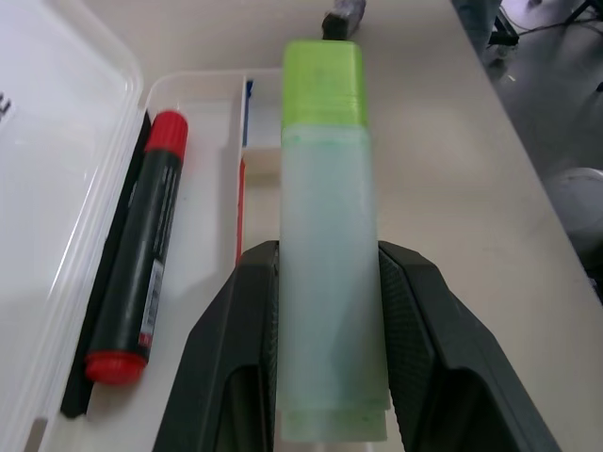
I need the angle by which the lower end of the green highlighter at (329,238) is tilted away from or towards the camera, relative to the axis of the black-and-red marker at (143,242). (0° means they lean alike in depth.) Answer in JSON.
{"direction": "away", "degrees": 16}

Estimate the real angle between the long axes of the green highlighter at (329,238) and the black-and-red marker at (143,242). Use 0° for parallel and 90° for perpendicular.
17°

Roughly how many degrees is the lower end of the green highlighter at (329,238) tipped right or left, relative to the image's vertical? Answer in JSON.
{"direction": "right", "degrees": 1}

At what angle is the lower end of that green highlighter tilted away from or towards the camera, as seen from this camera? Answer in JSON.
{"direction": "towards", "degrees": 25}

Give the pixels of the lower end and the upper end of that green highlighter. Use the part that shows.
(332,442) and (325,40)

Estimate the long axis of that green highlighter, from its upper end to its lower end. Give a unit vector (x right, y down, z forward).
(-0.01, 0.93, -0.36)

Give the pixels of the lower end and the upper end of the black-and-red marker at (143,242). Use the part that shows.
(114,384) and (172,110)

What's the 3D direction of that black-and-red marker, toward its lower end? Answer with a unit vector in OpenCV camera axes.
(0.08, 0.79, -0.61)

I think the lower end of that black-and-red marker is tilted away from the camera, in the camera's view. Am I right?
Nope

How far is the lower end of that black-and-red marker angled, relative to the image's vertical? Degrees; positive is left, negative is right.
12

